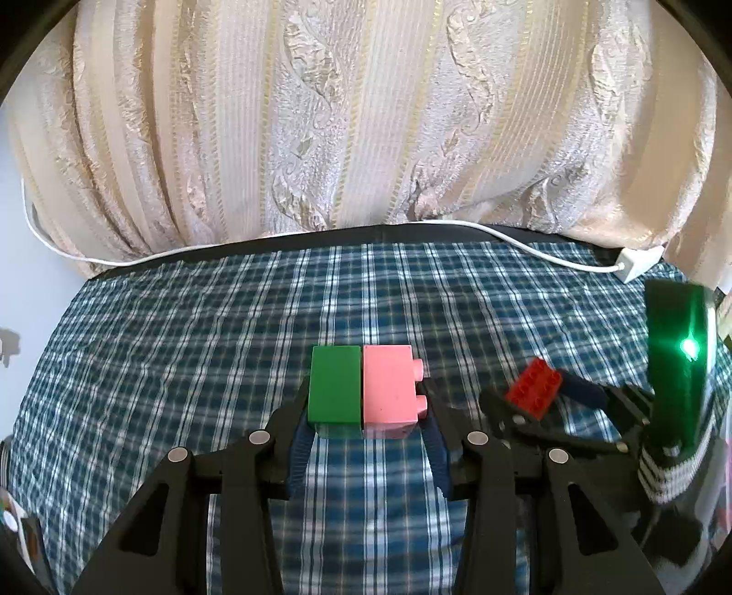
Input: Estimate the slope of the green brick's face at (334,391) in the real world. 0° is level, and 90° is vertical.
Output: 5 deg
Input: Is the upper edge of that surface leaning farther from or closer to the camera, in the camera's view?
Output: farther
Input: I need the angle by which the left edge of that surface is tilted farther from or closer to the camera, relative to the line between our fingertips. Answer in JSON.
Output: {"direction": "farther", "degrees": 2}
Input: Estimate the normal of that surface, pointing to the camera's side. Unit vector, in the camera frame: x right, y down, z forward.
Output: x=-0.01, y=-0.67, z=-0.75
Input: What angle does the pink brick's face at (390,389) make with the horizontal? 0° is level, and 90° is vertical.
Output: 9 deg
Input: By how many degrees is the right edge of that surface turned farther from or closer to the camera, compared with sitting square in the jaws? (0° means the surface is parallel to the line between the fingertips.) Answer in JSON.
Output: {"direction": "farther", "degrees": 3}
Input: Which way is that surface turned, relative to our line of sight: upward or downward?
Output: up
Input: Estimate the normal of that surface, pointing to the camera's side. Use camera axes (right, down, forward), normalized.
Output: x=0.06, y=-0.64, z=-0.76
